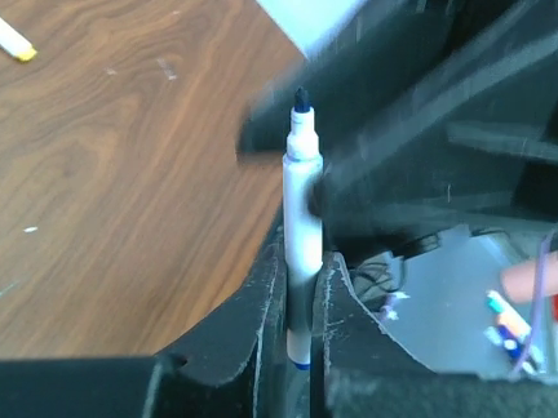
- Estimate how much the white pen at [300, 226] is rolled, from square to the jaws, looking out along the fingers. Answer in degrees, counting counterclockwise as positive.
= -1
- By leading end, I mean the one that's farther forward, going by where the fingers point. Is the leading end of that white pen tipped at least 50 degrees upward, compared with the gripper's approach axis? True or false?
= true
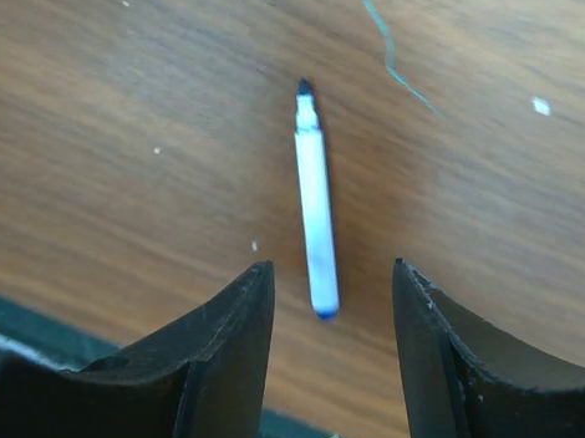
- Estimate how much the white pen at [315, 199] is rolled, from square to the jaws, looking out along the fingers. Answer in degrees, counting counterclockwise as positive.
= 5
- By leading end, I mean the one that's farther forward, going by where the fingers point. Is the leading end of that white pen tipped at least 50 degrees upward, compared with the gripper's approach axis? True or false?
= true
